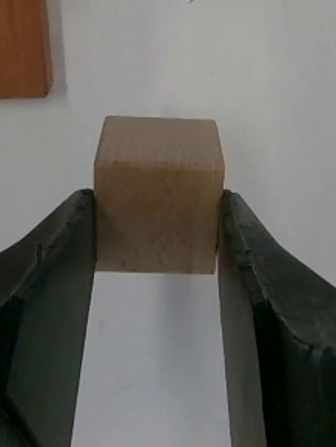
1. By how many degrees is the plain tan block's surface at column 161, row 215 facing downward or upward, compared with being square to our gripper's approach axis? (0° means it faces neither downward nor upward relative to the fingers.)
30 deg up
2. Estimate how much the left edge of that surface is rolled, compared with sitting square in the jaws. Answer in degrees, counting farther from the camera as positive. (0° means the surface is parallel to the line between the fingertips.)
-1
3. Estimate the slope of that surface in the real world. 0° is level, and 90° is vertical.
4 deg
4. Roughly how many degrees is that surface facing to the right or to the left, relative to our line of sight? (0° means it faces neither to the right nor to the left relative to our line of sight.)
2 deg left
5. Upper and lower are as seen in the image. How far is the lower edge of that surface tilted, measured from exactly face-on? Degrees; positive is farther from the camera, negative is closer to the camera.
28
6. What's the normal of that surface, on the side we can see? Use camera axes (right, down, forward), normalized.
x=-0.02, y=0.48, z=-0.87
